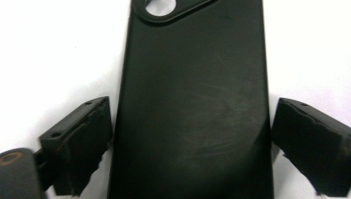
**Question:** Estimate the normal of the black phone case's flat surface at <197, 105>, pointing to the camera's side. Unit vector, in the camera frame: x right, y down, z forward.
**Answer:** x=0.00, y=-0.18, z=-0.98

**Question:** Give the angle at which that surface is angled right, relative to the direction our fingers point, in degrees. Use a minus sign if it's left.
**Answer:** 0

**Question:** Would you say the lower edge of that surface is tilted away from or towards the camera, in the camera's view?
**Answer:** Towards.

